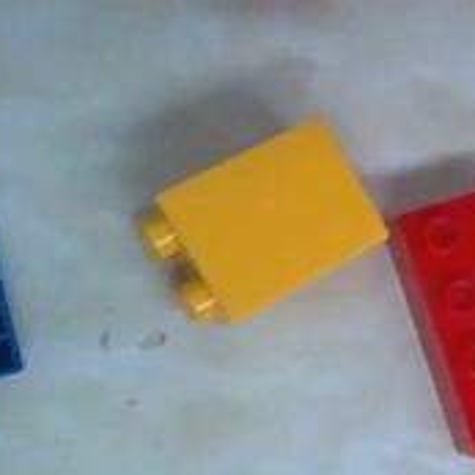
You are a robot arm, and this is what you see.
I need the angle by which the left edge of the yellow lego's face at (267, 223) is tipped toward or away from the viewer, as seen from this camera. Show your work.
Normal (right, down, forward): [0.10, -0.07, -0.99]
Result: 7 degrees toward the viewer
